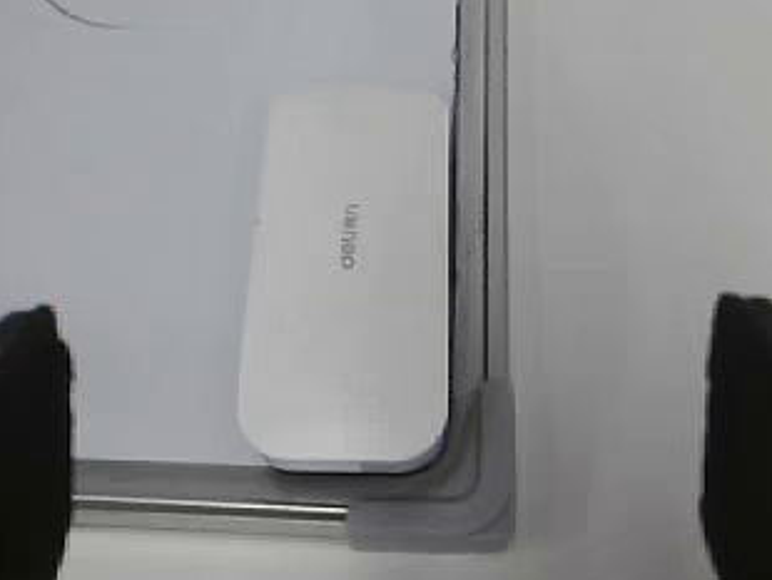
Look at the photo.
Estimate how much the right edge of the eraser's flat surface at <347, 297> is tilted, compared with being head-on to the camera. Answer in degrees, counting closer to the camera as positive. 6
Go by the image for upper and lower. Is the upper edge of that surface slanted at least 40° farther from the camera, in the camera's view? no
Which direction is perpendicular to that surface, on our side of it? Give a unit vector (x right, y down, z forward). (-0.07, -0.51, -0.86)
